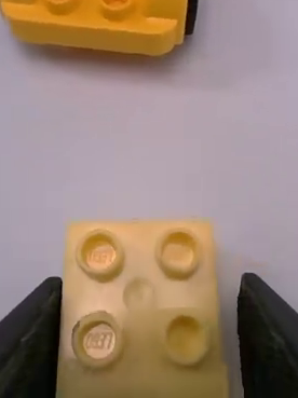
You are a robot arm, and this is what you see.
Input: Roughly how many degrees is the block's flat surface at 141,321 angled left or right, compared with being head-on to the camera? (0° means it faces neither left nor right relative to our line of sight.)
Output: 0 degrees
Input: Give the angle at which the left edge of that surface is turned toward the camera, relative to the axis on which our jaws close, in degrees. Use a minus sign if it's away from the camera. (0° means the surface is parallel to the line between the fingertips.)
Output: 2
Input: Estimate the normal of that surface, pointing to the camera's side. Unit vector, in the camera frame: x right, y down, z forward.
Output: [0.02, -0.30, -0.95]
